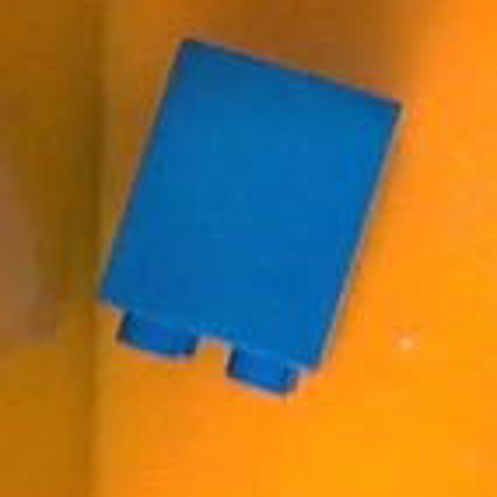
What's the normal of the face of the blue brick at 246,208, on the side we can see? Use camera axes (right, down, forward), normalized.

x=-0.08, y=-0.08, z=-0.99

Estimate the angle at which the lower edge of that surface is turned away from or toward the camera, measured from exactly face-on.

6 degrees toward

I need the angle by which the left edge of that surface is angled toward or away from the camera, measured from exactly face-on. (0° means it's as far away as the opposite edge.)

5 degrees away

